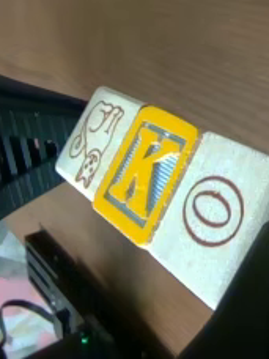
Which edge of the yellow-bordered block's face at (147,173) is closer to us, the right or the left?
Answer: Right
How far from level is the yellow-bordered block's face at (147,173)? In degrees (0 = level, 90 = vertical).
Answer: 34 deg
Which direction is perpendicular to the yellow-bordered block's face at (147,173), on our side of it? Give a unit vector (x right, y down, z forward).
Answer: (-0.75, -0.29, -0.60)
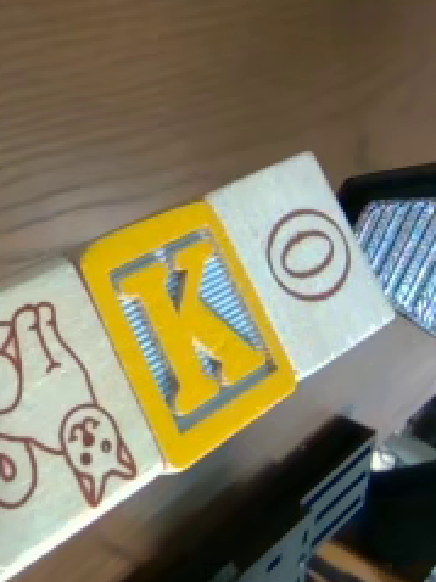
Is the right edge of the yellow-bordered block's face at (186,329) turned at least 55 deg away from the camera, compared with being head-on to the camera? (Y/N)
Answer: N
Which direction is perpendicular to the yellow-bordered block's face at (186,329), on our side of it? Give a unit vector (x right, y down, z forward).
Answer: (0.67, -0.16, -0.72)
